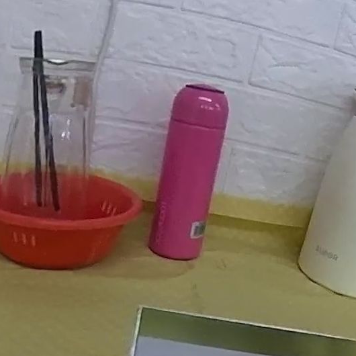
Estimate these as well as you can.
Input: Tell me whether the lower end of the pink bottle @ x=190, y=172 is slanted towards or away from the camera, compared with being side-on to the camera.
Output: away
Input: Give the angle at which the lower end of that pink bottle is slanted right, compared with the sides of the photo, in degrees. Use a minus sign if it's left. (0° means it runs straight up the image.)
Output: -10
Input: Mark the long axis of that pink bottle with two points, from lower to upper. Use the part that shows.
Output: x=175, y=259 and x=206, y=85
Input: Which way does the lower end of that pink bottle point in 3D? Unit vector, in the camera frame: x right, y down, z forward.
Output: x=-0.16, y=0.96, z=0.21
